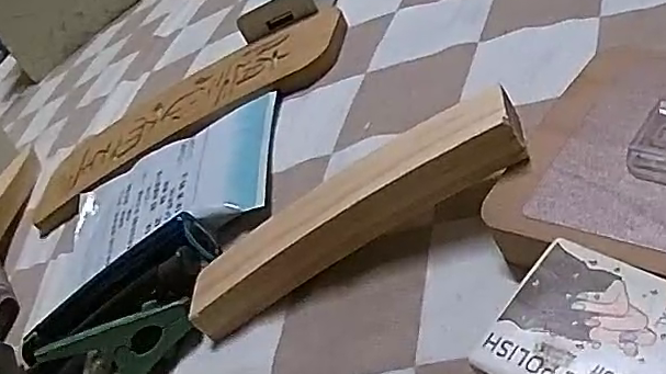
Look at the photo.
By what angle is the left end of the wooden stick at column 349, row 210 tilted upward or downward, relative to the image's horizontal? 32° downward
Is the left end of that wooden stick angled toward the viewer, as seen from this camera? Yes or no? No
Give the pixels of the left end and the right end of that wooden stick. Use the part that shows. column 193, row 322 and column 517, row 116
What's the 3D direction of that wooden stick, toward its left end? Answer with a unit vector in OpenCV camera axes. [-0.79, 0.47, 0.39]
